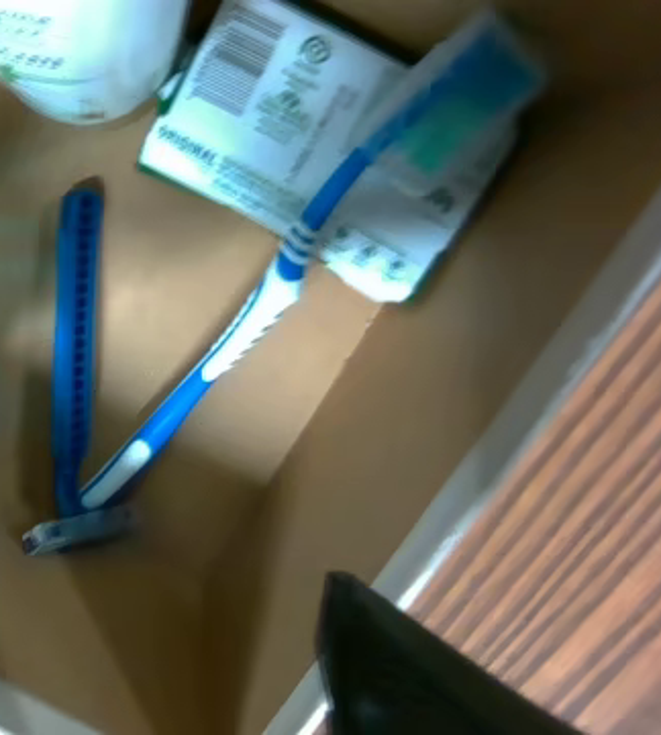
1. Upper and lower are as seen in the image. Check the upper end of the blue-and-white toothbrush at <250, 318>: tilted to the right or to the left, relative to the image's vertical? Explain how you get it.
Ends: upper <495, 15>; lower <46, 570>
Result: right
